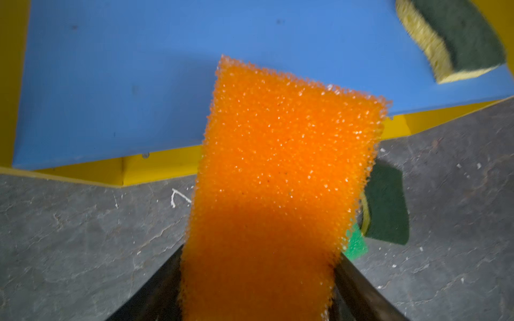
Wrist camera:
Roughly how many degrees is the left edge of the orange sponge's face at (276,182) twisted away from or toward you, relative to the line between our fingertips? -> 1° away
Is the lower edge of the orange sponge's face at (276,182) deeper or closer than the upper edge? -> Deeper
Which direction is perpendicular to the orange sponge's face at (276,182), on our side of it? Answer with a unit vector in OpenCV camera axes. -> [-0.01, 0.08, -1.00]
